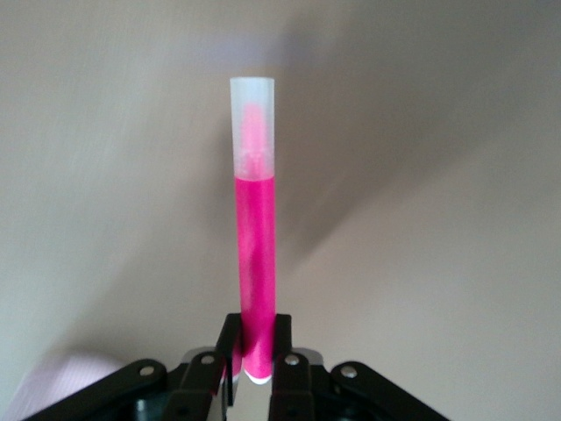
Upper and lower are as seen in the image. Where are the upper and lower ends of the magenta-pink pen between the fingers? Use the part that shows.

(252, 77) and (260, 383)

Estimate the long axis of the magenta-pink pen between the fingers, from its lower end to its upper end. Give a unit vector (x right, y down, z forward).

x=-0.01, y=-0.97, z=-0.23

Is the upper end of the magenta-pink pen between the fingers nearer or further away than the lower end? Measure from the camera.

nearer

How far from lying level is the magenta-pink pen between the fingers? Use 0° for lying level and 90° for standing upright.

16 degrees

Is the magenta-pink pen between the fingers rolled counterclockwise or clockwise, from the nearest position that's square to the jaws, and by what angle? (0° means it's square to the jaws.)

0 degrees

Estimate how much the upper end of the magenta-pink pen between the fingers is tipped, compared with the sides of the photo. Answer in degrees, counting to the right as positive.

-1

